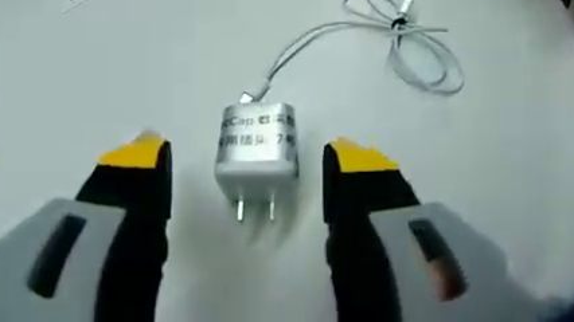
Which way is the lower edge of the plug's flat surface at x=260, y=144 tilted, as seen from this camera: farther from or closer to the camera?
Closer

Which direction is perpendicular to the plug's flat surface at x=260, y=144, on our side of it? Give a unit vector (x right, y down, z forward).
(0.04, -0.50, -0.86)

